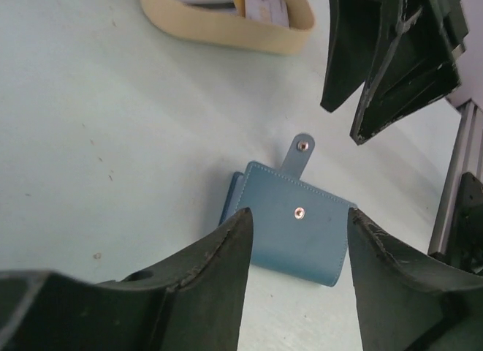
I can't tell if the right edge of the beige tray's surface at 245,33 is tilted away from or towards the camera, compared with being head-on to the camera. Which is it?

away

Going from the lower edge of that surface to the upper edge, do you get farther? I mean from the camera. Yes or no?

no

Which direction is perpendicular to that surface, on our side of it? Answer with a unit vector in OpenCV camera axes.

x=0.22, y=0.91, z=-0.35

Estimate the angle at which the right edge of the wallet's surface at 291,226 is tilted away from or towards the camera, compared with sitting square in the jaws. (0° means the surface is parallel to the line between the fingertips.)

away by 23°

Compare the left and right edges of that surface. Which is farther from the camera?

right

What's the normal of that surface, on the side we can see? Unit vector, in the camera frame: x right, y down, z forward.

x=0.21, y=-0.10, z=-0.97

